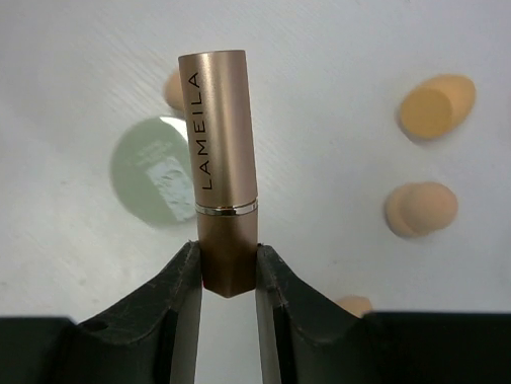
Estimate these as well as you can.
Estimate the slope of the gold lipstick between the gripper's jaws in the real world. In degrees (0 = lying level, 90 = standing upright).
18 degrees
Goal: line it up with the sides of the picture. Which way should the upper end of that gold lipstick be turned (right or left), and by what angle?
Turn it right by 5 degrees
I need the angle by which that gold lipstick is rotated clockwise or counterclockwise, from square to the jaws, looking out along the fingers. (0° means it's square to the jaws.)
Counterclockwise by 5 degrees
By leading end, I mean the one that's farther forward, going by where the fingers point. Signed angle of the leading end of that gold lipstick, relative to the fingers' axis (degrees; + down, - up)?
-56
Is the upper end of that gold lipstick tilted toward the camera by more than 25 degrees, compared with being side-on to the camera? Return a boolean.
False
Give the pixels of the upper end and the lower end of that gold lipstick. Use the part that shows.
x=214, y=51 and x=234, y=296
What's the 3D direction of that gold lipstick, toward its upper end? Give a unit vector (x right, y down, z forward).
(-0.06, -0.96, -0.26)
